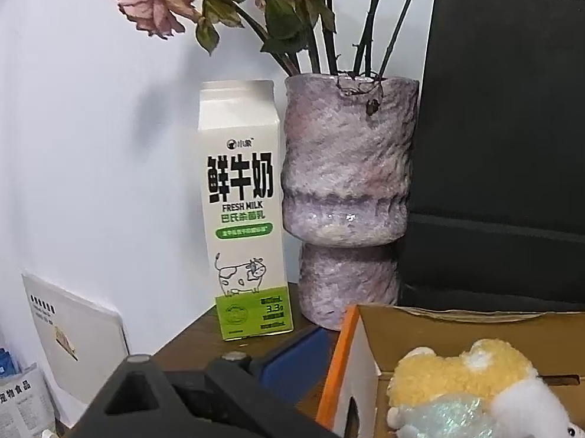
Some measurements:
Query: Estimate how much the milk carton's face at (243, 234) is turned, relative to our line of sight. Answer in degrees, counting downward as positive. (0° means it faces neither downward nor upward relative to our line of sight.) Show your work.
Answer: Normal (right, down, forward): (0.17, 0.26, -0.95)
Result: 17
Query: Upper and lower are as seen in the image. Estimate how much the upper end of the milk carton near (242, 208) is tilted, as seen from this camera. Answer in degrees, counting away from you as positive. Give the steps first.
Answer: Ends: upper (236, 80); lower (260, 335)
Axis, lower to upper (right, down, forward): (-0.08, -0.96, -0.25)
Result: -14
